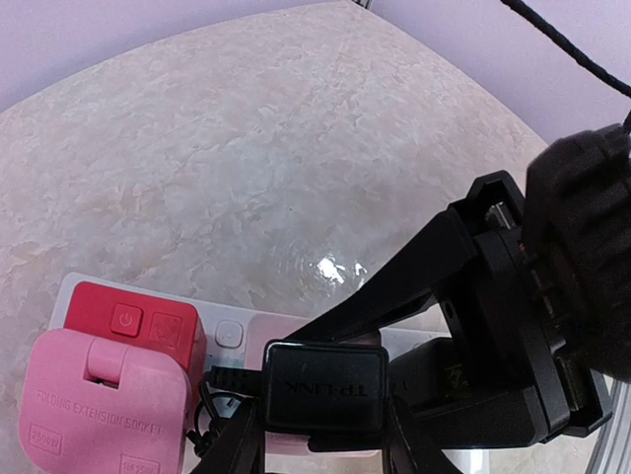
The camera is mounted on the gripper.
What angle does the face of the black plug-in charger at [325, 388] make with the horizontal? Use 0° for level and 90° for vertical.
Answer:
15°
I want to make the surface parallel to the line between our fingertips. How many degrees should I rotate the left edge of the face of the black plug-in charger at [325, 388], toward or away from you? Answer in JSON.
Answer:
{"turn": "away", "degrees": 1}
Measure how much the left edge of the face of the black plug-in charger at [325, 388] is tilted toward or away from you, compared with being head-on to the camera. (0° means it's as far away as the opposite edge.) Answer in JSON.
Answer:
{"direction": "toward", "degrees": 2}
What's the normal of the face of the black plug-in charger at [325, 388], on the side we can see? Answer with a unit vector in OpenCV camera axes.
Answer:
(0.01, -0.42, -0.91)
